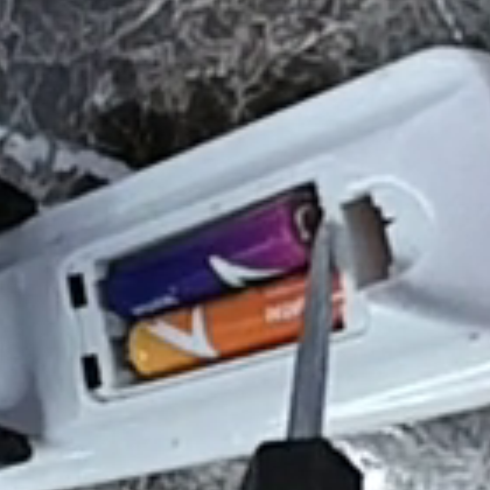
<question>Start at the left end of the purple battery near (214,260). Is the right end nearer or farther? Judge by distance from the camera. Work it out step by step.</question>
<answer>Ends: right (323,221); left (104,299)
Axis, left to right (right, down, forward): x=0.77, y=-0.28, z=-0.58
Result: nearer</answer>
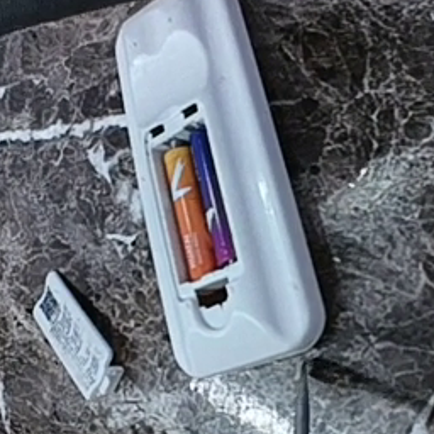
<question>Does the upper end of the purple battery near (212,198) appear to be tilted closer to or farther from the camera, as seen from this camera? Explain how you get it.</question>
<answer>Ends: upper (196,130); lower (228,265)
Axis, lower to upper (right, down, forward): x=-0.23, y=-0.94, z=0.25
Result: farther</answer>
